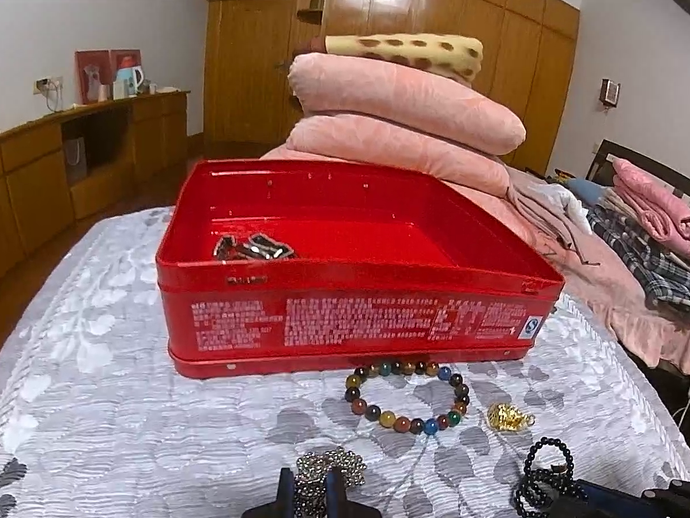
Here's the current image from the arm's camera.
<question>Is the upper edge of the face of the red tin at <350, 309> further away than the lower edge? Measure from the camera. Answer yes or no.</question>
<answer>no</answer>
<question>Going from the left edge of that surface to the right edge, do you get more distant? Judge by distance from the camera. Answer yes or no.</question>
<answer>yes</answer>
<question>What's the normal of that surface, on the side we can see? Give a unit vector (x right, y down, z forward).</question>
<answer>x=0.26, y=0.46, z=-0.85</answer>
